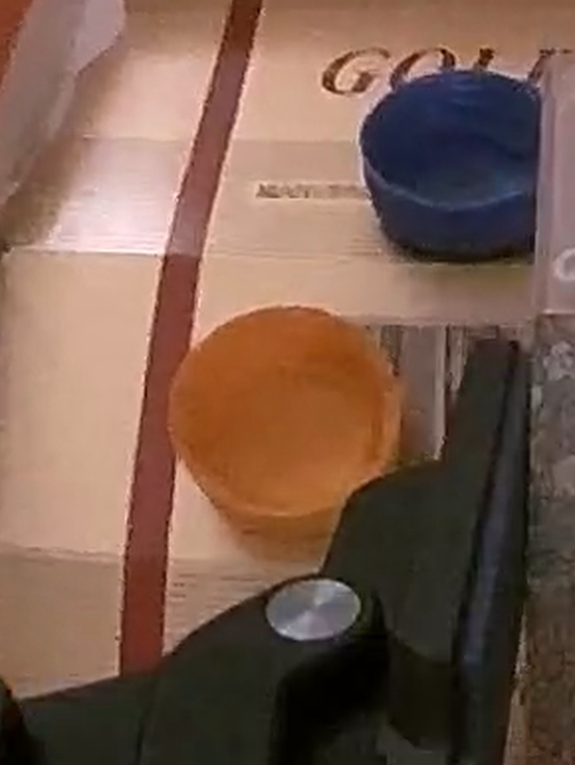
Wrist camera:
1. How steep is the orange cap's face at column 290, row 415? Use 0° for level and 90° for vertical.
21 degrees
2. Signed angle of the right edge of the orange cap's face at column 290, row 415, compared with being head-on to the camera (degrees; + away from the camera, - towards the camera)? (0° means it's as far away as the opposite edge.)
-7
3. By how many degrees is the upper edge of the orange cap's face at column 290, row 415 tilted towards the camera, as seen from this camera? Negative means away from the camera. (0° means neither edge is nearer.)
-6
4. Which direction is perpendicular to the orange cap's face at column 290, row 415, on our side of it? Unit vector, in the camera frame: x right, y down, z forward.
[-0.12, -0.13, -0.98]
